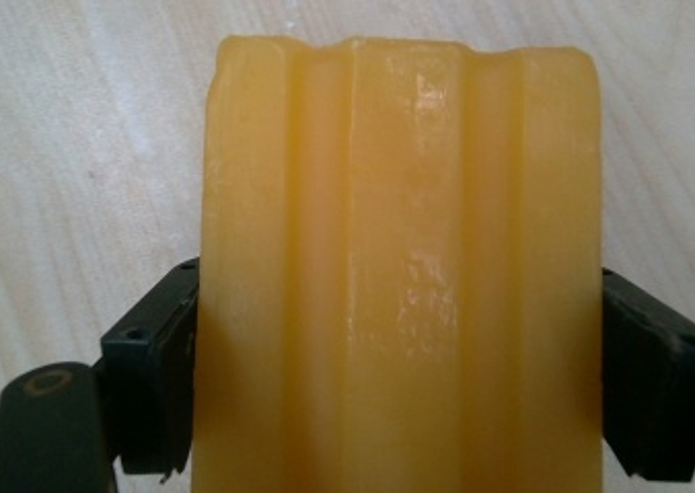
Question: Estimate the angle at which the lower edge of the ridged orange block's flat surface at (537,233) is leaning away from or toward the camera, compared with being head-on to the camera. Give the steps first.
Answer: Normal (right, down, forward): (0.02, -0.05, -1.00)
Result: 5 degrees toward

